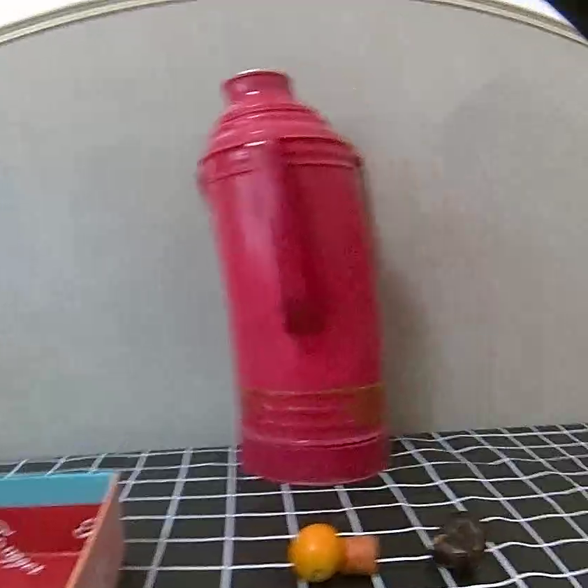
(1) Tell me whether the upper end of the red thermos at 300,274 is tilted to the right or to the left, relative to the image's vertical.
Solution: left
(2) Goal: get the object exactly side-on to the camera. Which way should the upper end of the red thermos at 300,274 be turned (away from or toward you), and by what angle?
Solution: turn it away from me by 1 degree
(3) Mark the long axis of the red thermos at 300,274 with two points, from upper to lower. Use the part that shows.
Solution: 249,70 and 318,485
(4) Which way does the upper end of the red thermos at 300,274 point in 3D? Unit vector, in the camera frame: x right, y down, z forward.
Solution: x=-0.12, y=-0.99, z=-0.05
